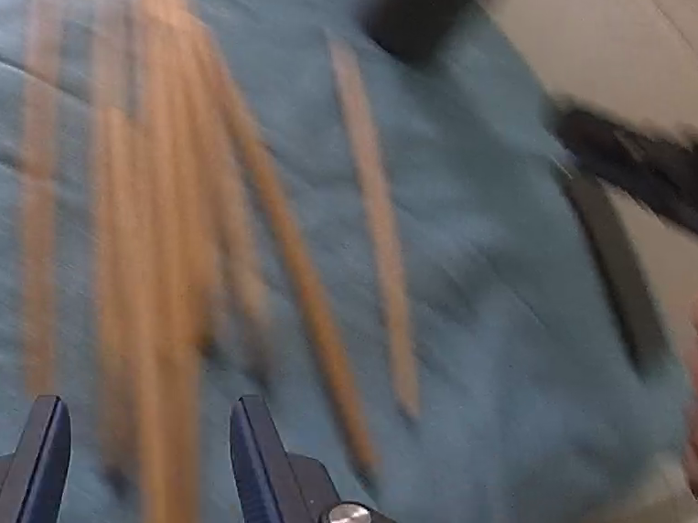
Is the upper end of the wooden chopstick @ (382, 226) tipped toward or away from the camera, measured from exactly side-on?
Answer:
Away
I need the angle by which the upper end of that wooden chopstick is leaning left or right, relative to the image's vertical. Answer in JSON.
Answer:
{"direction": "left", "degrees": 11}
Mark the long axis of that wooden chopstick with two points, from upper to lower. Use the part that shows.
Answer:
(336, 37) and (408, 418)
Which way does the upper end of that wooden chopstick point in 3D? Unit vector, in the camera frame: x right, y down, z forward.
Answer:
x=-0.10, y=-0.81, z=0.58
